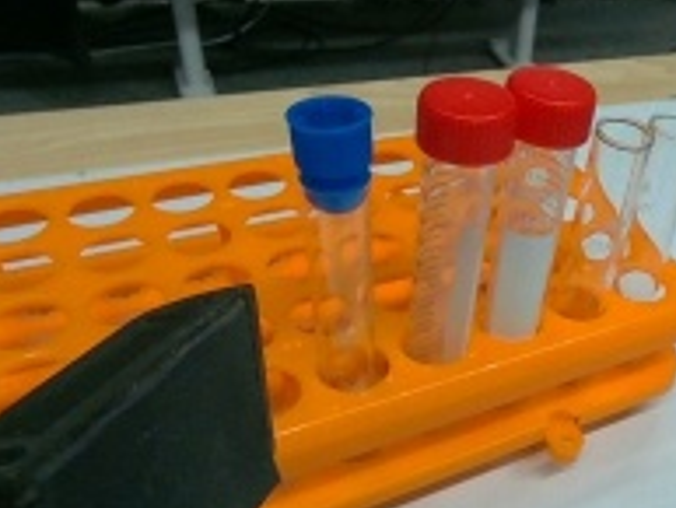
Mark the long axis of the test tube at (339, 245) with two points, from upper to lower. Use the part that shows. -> (330, 96) and (348, 391)
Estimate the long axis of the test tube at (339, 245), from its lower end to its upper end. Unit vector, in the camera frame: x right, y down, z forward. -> [-0.04, -0.74, -0.67]
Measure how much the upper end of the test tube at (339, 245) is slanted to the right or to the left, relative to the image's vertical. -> left by 4°
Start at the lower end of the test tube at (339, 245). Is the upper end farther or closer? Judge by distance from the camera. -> closer
